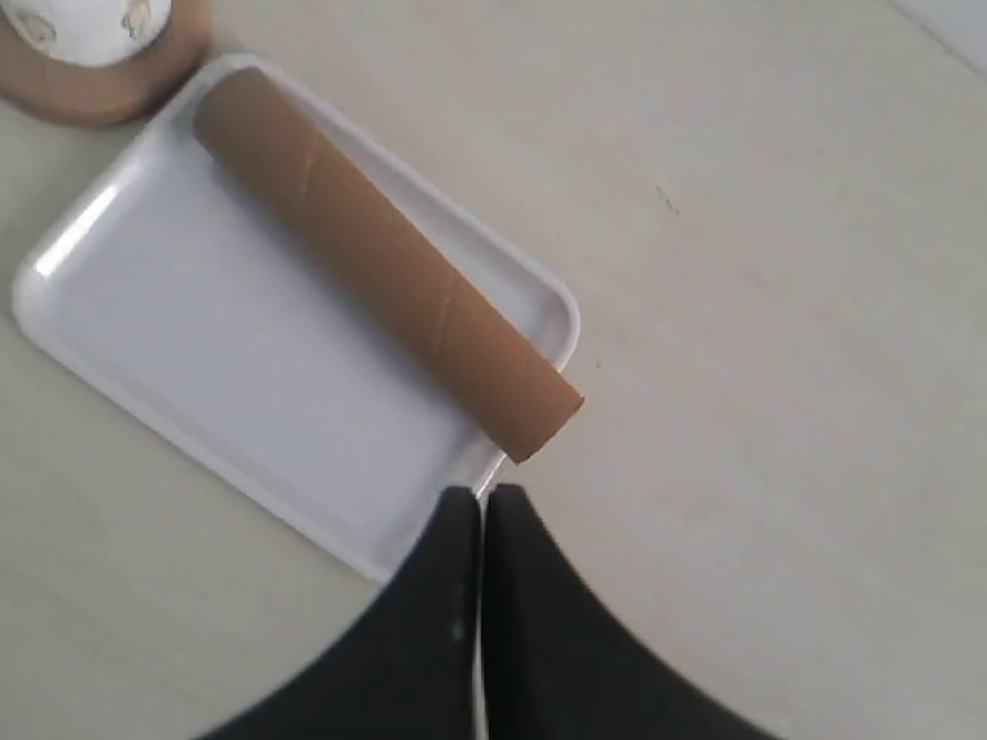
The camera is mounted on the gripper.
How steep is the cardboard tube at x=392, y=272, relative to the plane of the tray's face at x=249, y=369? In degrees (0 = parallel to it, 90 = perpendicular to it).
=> 2 degrees
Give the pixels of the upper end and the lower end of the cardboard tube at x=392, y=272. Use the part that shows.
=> x=213, y=88 and x=551, y=436
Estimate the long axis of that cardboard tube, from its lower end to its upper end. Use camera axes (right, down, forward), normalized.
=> [-0.70, -0.72, 0.00]
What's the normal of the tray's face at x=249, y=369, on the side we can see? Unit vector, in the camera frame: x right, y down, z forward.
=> [0.20, -0.14, -0.97]
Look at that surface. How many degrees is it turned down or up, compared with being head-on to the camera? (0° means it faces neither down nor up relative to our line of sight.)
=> Up by 8 degrees
